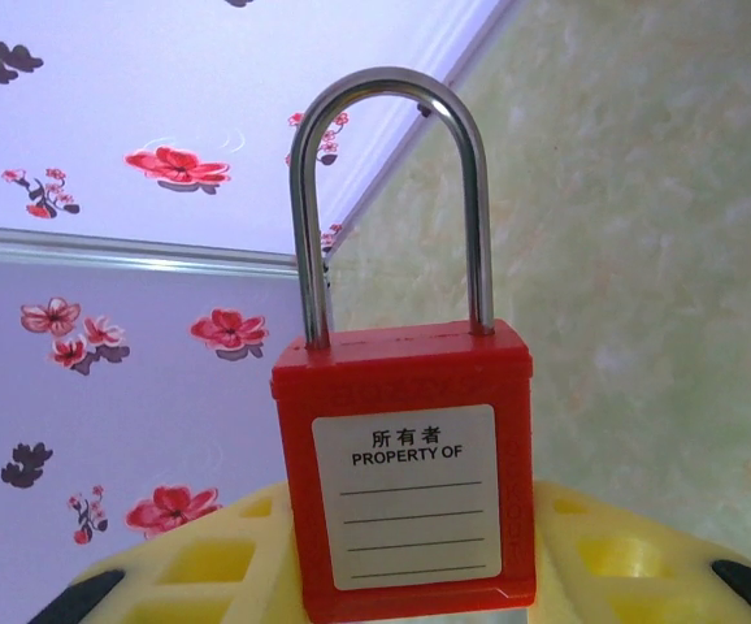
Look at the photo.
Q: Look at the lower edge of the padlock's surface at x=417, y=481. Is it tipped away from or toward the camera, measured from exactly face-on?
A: Away
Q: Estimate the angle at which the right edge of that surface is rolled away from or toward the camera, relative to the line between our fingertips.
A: Away by 1 degree
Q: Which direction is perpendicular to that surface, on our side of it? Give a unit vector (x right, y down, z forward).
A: (-0.05, 0.18, -0.98)
